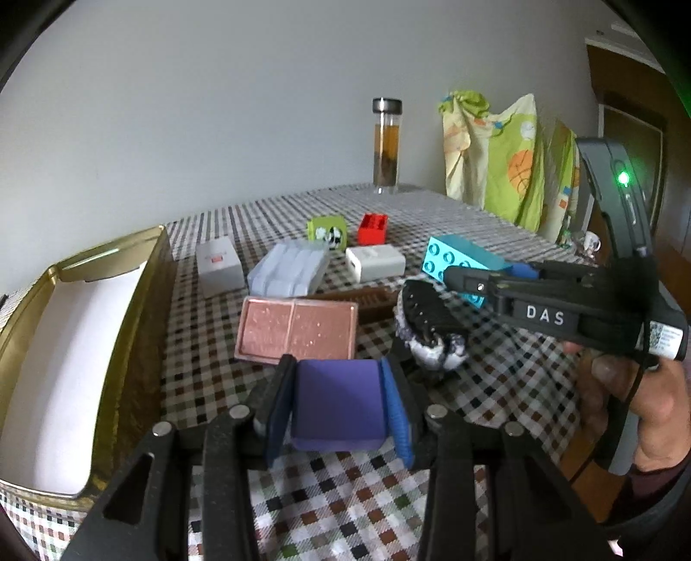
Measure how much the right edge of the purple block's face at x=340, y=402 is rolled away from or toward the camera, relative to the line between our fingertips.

1 degree toward

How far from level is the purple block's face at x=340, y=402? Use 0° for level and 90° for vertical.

14 degrees

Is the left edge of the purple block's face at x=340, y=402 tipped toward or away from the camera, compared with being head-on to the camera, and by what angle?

0 degrees

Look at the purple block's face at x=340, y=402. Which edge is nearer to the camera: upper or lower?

Lower

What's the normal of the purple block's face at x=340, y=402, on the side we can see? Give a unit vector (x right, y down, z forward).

(0.02, -0.69, -0.72)

